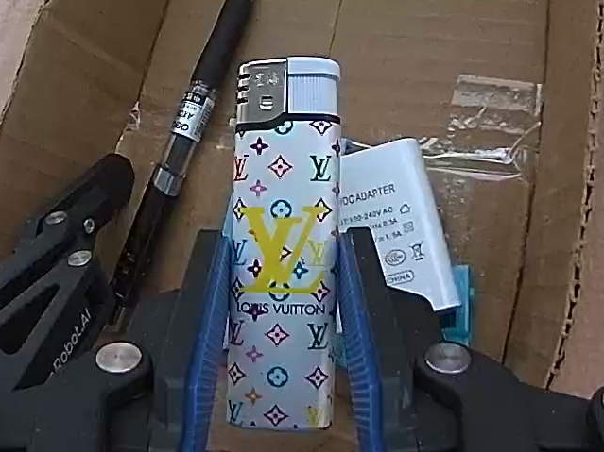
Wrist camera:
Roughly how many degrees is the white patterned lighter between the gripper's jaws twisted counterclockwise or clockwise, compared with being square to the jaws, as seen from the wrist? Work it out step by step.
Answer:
Ends: upper 289,56; lower 280,430
Axis, lower to upper (right, down, forward): (0.02, -1.00, 0.07)
Fingers: (-0.03, -0.46, 0.88)
Result: CW by 2°.
